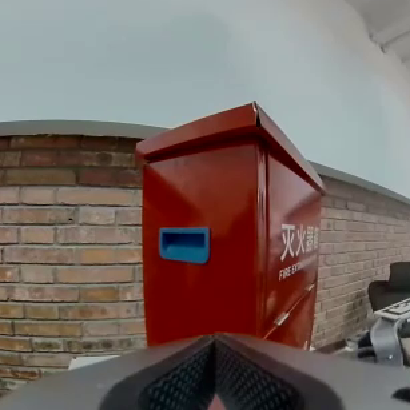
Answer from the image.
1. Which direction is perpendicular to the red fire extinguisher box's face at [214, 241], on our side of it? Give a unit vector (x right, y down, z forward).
[-0.63, -0.10, -0.77]
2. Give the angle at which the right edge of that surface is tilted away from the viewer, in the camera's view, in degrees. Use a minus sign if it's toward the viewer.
-37
